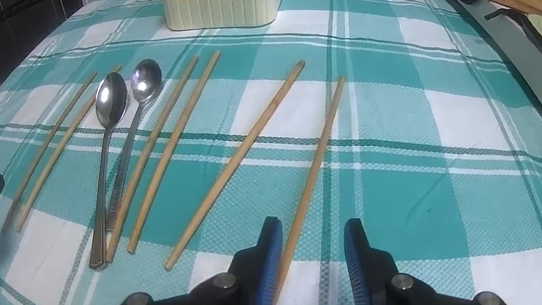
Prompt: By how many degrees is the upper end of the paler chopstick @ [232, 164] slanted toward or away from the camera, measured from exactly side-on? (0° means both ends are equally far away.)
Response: Away by 36 degrees.

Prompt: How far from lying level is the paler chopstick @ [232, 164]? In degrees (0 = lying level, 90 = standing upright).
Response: 1 degree.

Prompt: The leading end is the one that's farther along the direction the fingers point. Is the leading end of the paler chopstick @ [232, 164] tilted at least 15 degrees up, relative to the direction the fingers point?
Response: Yes.

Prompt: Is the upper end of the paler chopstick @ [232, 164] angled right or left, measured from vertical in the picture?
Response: Right.

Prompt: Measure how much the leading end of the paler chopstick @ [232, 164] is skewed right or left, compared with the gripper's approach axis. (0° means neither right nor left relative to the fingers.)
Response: Right by 23 degrees.

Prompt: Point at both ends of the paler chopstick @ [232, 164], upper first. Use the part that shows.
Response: [305, 61] and [166, 269]

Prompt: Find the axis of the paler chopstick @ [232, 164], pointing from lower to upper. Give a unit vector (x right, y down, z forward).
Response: (0.42, -0.70, 0.57)

